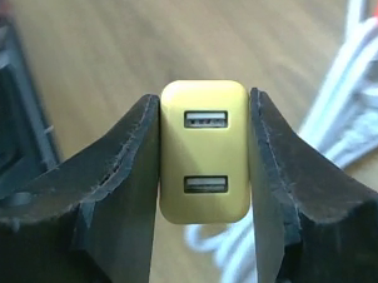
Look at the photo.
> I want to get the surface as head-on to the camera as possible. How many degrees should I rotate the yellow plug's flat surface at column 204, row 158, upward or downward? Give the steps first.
Normal (right, down, forward): x=0.02, y=0.04, z=-1.00
Result: Turn it up by 4°
